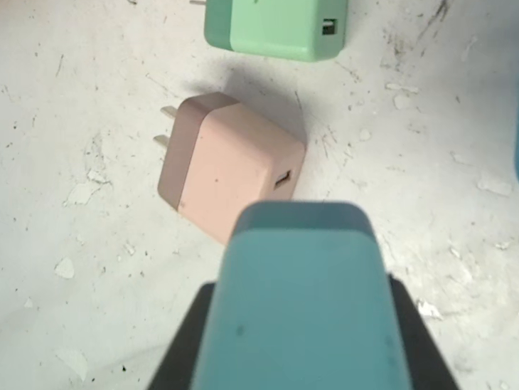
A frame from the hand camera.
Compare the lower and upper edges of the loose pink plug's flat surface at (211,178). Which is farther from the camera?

Lower

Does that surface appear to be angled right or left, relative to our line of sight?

Left

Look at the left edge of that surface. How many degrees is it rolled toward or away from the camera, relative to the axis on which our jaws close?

30° away

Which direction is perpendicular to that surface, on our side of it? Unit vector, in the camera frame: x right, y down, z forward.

x=-0.55, y=0.28, z=-0.79

